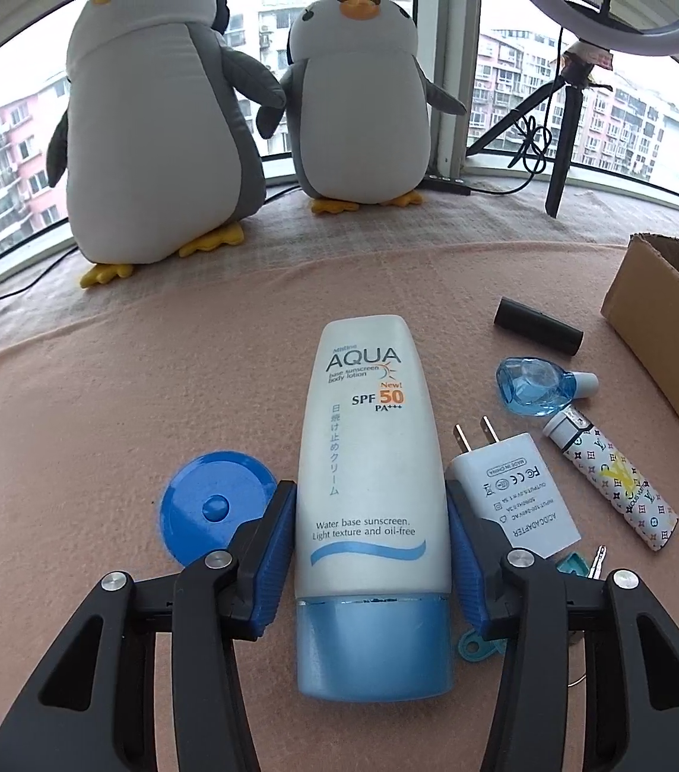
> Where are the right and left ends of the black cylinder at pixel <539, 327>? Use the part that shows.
<579, 346> and <497, 309>
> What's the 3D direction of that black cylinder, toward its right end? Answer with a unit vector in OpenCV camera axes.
(0.85, 0.40, -0.33)
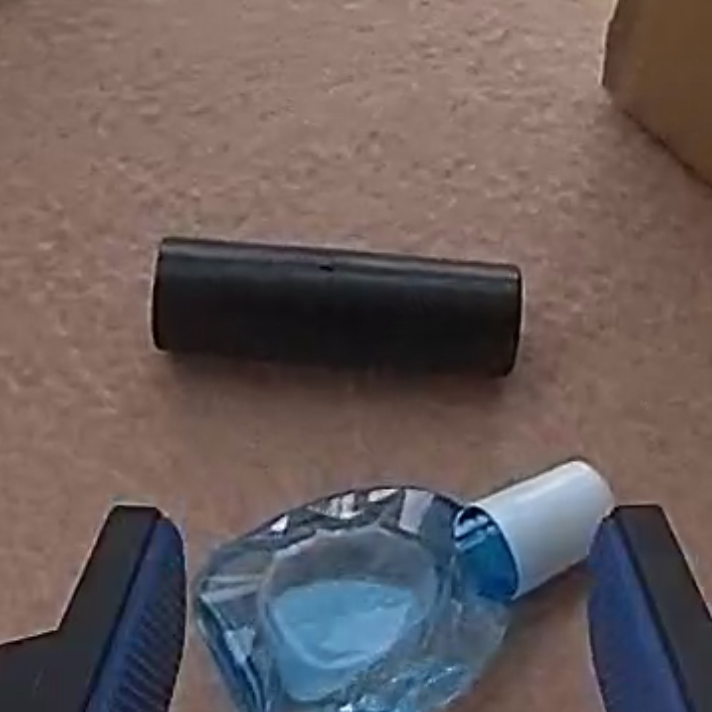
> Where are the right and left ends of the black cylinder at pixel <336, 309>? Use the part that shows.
<519, 324> and <152, 292>
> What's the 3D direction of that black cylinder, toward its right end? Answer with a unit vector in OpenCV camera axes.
(1.00, 0.09, 0.03)
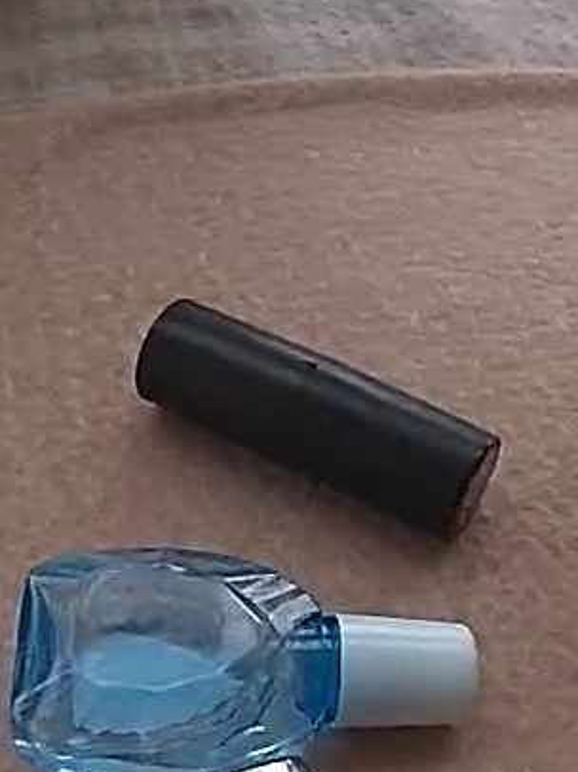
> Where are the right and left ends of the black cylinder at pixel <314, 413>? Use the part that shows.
<481, 494> and <146, 336>
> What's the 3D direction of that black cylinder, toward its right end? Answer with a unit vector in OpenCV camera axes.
(0.86, 0.40, -0.31)
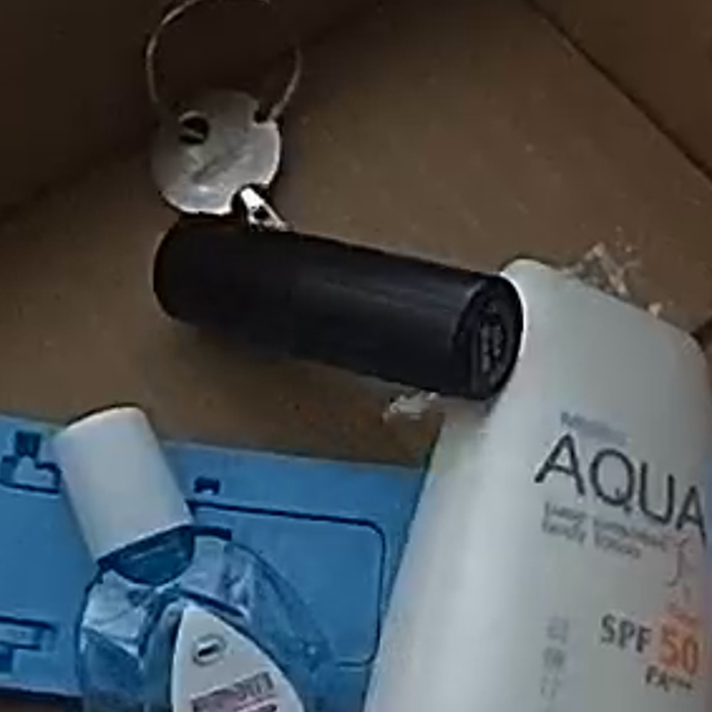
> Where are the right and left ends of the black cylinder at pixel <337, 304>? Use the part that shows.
<519, 348> and <156, 256>
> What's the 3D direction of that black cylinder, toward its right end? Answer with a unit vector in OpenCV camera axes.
(0.86, 0.23, -0.46)
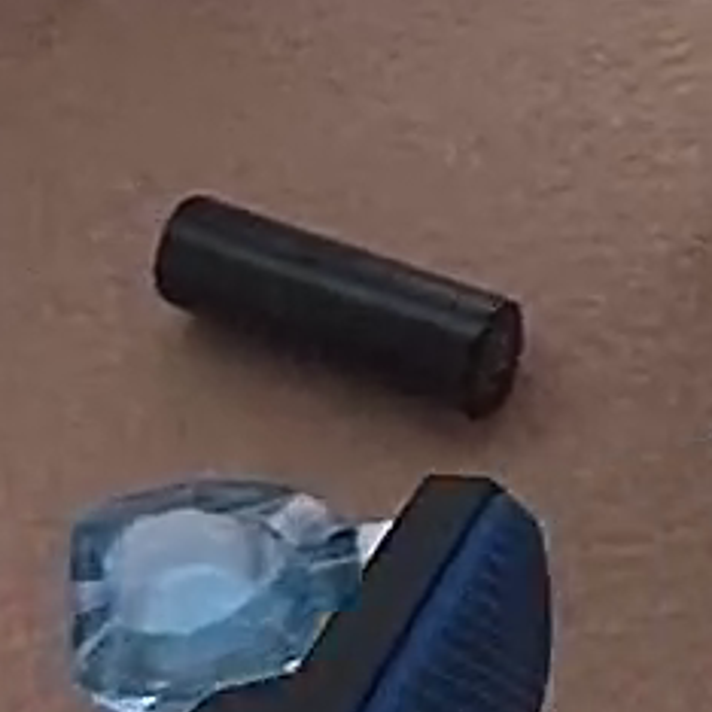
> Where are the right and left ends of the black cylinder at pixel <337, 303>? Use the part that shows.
<517, 366> and <160, 237>
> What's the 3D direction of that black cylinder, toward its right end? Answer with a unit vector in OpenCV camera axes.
(0.86, 0.29, -0.42)
